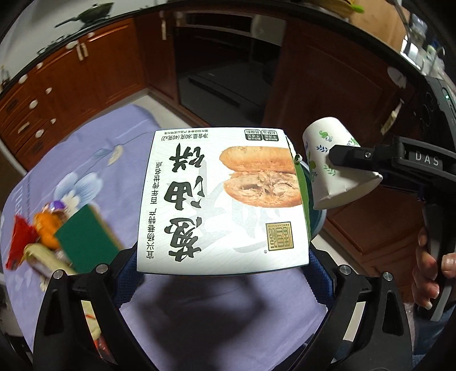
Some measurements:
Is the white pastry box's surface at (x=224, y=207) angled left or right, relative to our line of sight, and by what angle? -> Right by 4°.
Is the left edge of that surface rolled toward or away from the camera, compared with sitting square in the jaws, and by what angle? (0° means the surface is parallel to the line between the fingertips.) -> Toward by 2°.
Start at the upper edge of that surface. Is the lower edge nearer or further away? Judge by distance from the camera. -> Nearer.
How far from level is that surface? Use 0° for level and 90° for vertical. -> 8°.
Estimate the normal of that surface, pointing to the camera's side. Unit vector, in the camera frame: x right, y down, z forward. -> [0.08, -0.41, -0.91]
